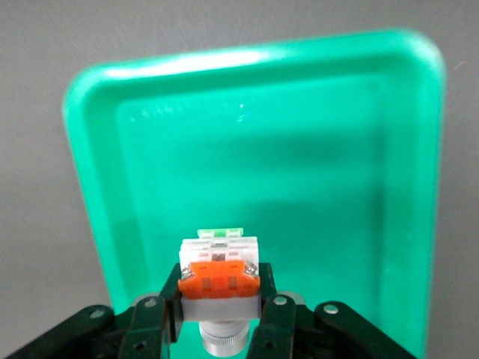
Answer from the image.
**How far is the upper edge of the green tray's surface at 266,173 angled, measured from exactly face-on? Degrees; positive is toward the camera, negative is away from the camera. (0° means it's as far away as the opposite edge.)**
13

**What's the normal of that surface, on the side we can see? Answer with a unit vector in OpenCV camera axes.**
x=-0.06, y=0.25, z=-0.97

